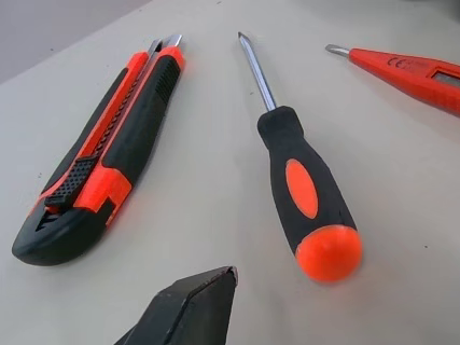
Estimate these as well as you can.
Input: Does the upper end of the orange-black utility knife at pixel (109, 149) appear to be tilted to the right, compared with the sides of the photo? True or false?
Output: True.
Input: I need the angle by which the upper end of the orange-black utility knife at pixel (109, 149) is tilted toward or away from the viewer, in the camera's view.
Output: Away from the viewer by 41 degrees.
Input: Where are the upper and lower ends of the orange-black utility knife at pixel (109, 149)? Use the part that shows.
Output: (176, 32) and (42, 269)
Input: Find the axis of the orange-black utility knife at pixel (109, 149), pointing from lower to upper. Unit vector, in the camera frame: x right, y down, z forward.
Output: x=0.25, y=-0.72, z=0.65
